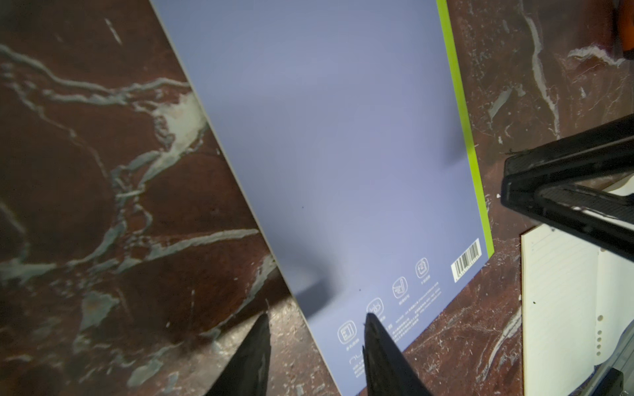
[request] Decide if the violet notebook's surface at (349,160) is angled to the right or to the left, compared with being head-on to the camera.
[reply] Right.
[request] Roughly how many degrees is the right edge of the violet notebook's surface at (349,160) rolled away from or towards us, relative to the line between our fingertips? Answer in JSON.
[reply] {"direction": "away", "degrees": 23}
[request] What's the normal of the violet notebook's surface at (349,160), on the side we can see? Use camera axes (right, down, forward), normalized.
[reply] [0.40, 0.09, -0.91]
